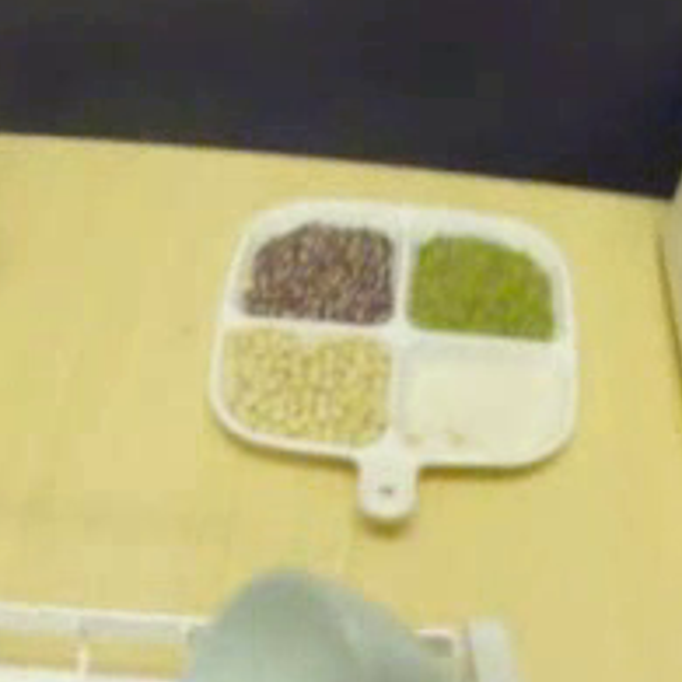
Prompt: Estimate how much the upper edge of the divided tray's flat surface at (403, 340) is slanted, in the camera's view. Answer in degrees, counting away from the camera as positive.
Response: 42

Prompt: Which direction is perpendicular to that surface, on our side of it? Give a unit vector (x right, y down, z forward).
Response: x=0.06, y=-0.66, z=-0.75

